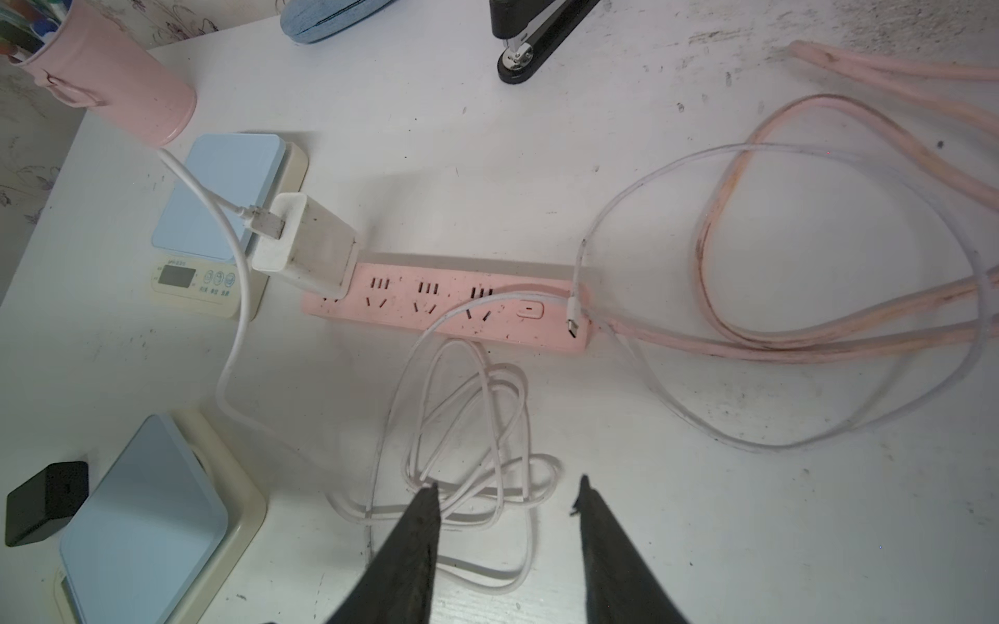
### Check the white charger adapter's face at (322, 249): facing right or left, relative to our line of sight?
right

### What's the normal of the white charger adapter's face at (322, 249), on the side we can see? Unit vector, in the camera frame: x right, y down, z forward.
[0.93, 0.11, -0.35]

